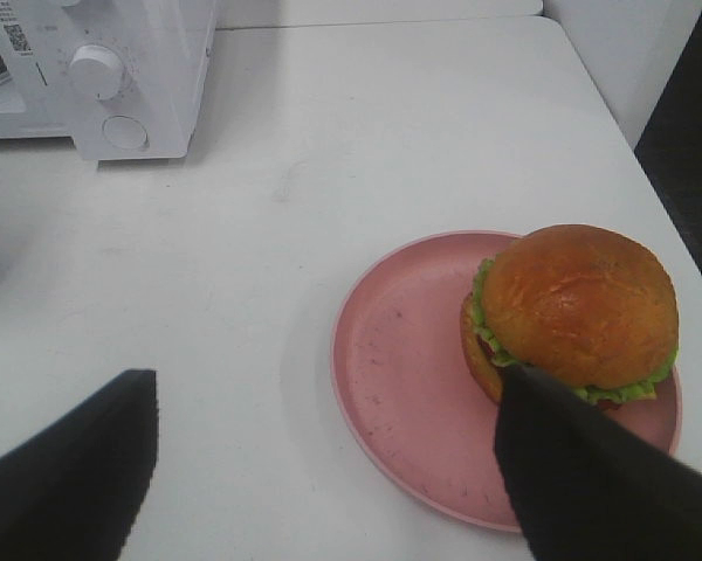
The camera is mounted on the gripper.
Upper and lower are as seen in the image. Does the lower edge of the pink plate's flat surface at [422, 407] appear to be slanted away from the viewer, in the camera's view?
no

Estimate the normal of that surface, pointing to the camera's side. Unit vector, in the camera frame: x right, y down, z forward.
(0.02, -0.61, -0.79)

